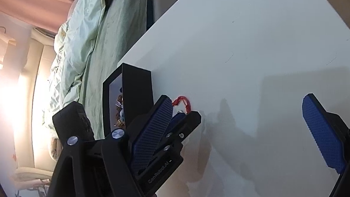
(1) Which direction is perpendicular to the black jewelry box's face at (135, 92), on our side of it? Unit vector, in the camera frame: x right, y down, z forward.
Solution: (0.64, -0.31, -0.70)
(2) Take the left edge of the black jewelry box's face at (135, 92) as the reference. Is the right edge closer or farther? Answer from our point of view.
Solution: farther
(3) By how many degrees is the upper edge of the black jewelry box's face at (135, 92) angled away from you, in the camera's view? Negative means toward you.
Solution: 21
